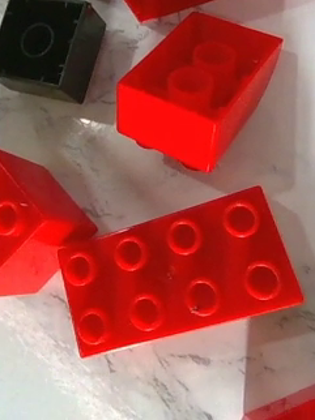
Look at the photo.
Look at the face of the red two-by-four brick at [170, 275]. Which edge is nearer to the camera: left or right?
The right edge.
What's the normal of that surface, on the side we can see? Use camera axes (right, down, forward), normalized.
[-0.25, -0.10, -0.96]
